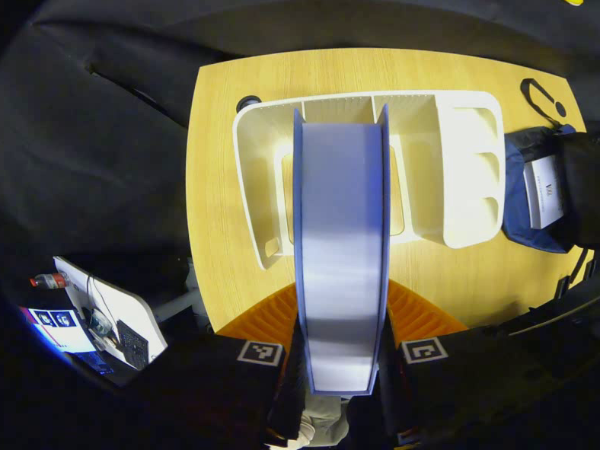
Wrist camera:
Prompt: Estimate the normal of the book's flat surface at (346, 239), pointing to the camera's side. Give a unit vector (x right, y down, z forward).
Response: (-0.18, 0.12, -0.98)

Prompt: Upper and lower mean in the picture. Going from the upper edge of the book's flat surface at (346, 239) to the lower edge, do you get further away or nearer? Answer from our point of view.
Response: Further away.

